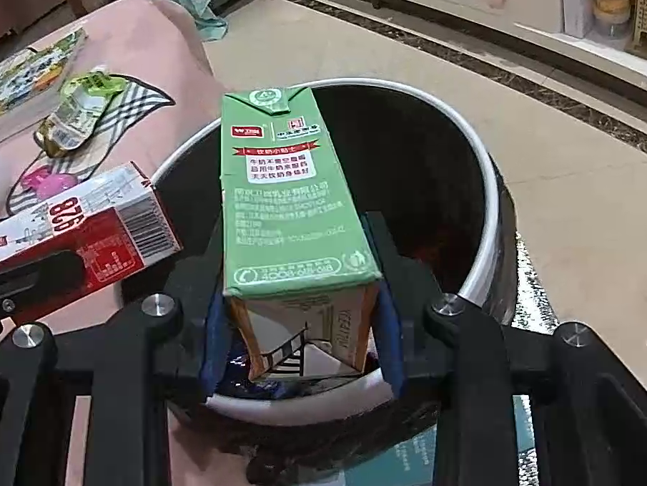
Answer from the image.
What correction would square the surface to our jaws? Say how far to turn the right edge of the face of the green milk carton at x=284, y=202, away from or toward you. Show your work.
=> Normal (right, down, forward): (0.00, -0.65, -0.76)
Line between the fingertips: (1.00, -0.01, 0.06)
Result: turn it 2 degrees away from me
